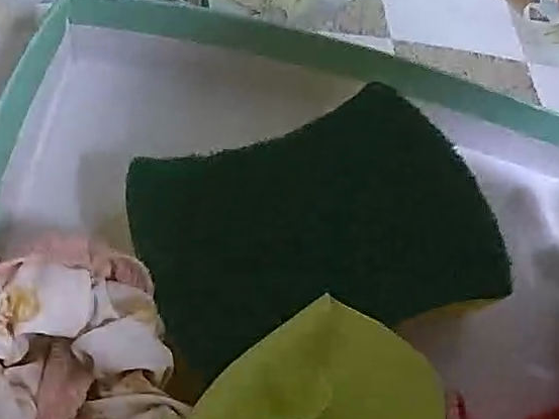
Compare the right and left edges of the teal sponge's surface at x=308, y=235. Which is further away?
right
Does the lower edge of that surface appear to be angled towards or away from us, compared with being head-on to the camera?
towards
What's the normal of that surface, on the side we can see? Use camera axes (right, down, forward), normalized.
x=0.22, y=-0.43, z=-0.88
